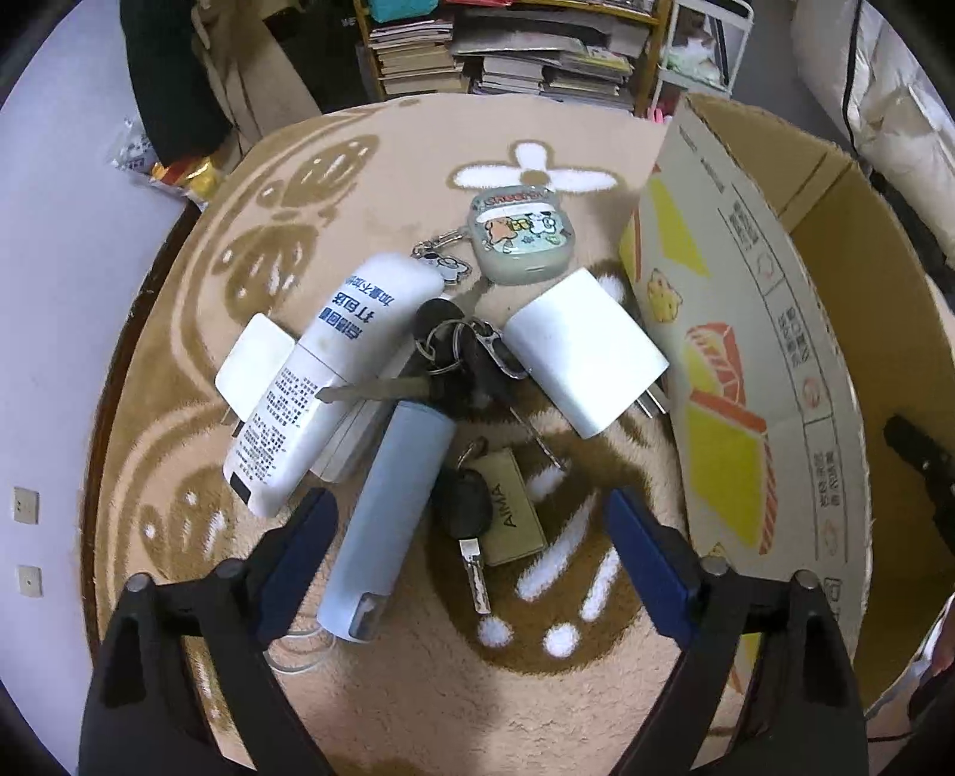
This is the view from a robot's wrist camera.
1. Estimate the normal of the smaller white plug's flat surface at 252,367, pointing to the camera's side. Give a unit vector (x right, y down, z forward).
x=-0.21, y=-0.31, z=-0.93
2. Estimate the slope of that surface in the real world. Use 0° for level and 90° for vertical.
7 degrees
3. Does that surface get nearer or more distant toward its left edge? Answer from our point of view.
more distant
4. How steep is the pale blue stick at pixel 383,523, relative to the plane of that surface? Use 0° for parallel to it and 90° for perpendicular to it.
3 degrees
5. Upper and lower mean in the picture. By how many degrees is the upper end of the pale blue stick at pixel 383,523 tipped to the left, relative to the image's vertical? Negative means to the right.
-22
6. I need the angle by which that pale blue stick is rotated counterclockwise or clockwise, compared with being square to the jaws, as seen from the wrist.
24 degrees CW
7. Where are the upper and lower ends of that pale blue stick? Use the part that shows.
432,407 and 339,638
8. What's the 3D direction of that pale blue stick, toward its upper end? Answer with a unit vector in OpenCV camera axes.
x=0.36, y=-0.89, z=0.27
